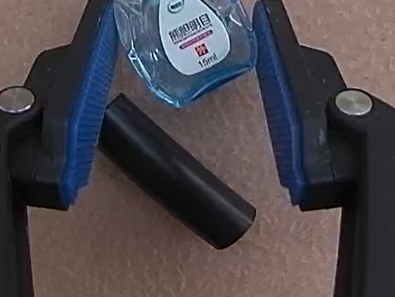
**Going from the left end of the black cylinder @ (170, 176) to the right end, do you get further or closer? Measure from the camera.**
further

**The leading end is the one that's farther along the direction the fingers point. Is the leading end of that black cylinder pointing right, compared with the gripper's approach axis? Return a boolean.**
false

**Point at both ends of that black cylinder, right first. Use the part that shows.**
(242, 235) and (101, 112)

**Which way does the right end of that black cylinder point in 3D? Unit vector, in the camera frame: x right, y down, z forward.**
[0.72, 0.67, 0.19]

